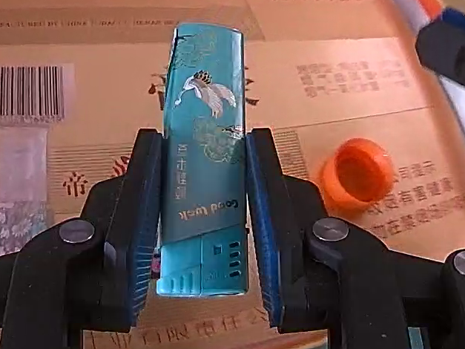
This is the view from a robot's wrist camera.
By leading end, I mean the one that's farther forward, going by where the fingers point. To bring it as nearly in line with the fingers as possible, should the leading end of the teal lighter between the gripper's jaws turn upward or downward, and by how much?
Turn it 40 degrees down
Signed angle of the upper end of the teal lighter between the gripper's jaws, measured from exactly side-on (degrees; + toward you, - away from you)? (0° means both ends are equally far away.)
-20
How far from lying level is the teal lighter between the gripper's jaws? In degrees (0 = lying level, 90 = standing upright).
8 degrees
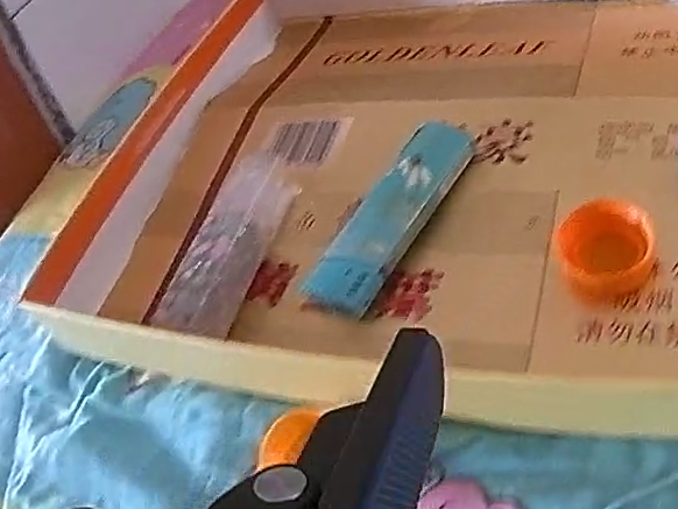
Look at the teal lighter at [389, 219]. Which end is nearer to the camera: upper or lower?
Lower
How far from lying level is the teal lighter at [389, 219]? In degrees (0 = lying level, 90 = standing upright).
4 degrees
